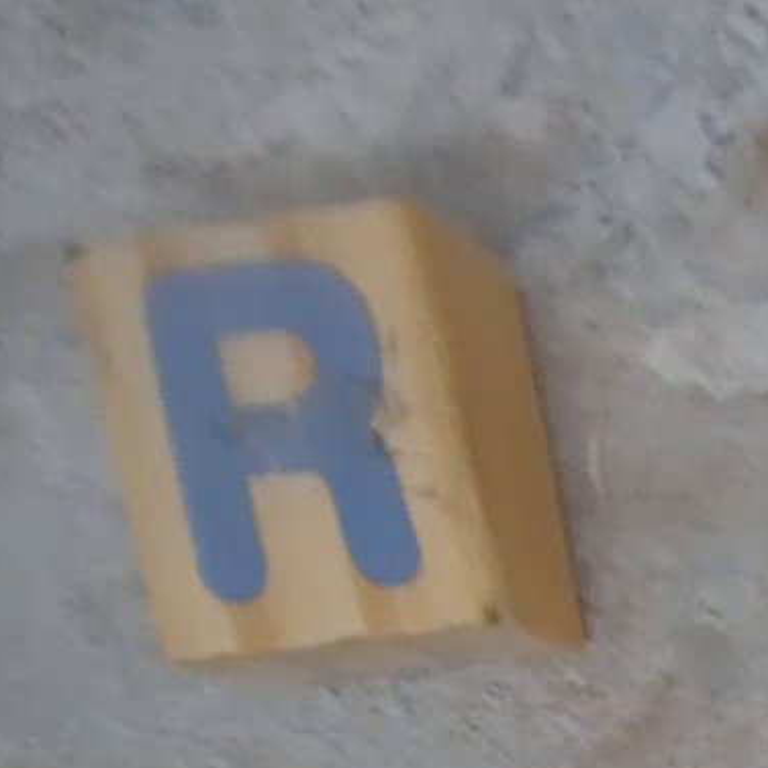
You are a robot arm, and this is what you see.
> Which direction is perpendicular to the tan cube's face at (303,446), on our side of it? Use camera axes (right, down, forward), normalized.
[-0.54, -0.22, -0.81]
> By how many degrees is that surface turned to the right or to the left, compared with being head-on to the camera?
36 degrees left.
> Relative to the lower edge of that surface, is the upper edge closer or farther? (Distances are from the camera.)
Farther.
